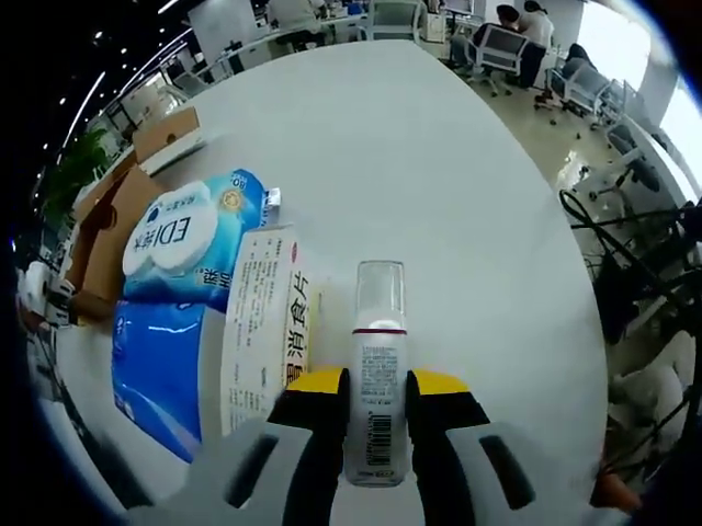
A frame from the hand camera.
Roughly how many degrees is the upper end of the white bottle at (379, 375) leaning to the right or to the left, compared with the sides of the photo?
right by 1 deg
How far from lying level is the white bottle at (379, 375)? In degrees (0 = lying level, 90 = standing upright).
6 deg
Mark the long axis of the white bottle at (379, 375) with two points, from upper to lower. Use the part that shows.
(380, 260) and (375, 487)
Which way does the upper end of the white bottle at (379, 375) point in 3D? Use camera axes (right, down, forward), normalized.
[0.06, -0.86, 0.51]
